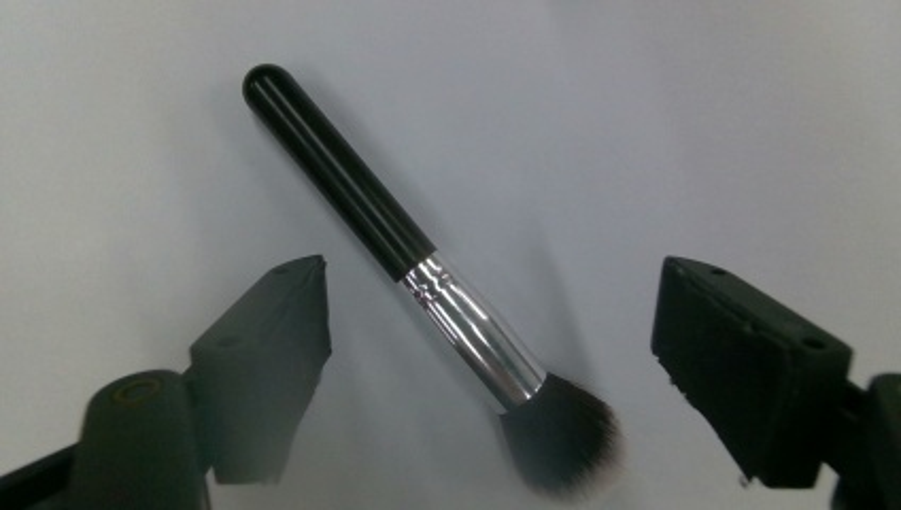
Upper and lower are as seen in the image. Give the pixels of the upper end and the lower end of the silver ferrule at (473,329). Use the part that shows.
(416,267) and (533,395)
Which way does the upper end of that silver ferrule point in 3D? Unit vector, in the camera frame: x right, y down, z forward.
x=-0.67, y=-0.74, z=0.03
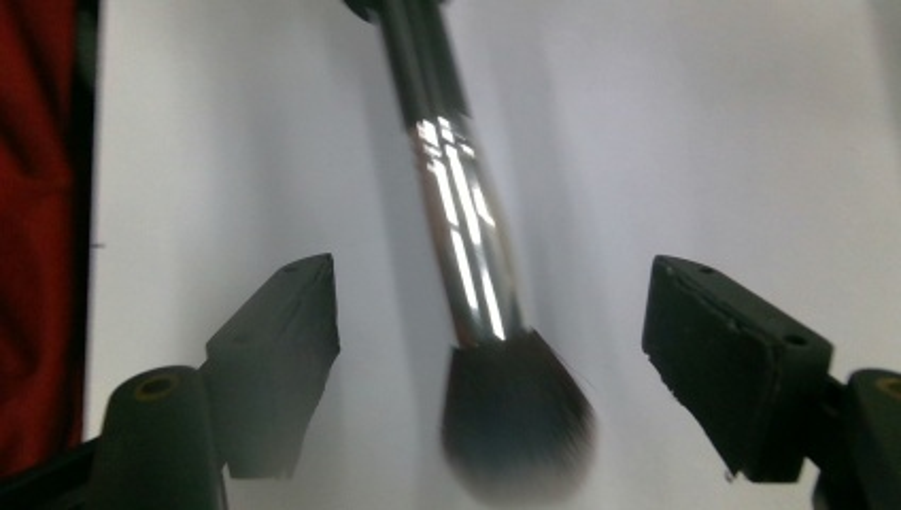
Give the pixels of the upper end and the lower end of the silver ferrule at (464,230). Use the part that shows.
(434,116) and (495,342)
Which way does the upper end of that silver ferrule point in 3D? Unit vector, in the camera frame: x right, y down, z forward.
x=-0.25, y=-0.96, z=0.09
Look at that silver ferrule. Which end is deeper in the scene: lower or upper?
the upper end
